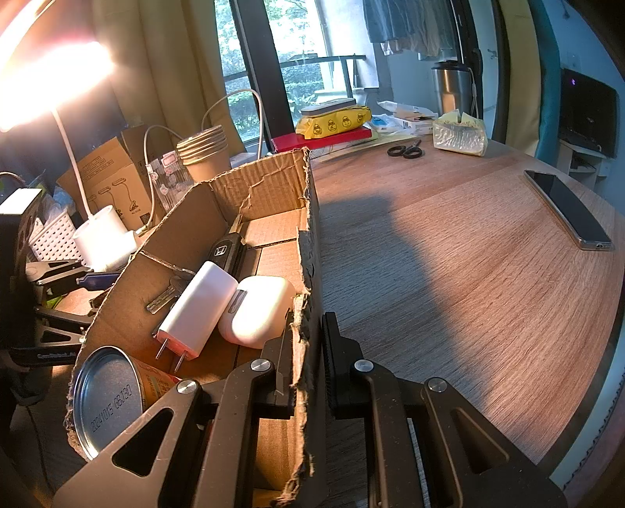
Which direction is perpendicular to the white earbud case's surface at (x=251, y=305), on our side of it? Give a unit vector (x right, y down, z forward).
[-0.16, -0.72, -0.68]
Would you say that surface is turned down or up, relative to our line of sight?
Up.
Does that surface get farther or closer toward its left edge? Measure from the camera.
Farther.
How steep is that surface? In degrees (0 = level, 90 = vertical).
4°.
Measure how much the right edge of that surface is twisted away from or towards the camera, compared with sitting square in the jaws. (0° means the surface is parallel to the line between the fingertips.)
10° towards.
